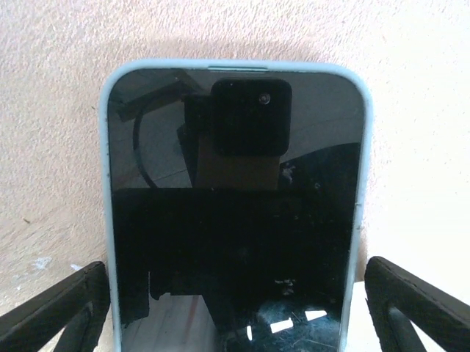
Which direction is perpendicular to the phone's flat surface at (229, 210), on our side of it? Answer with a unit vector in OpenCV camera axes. [0.01, 0.19, -0.98]
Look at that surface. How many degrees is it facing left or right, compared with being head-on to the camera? 0 degrees
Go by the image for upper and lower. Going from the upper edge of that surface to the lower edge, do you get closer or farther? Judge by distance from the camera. farther
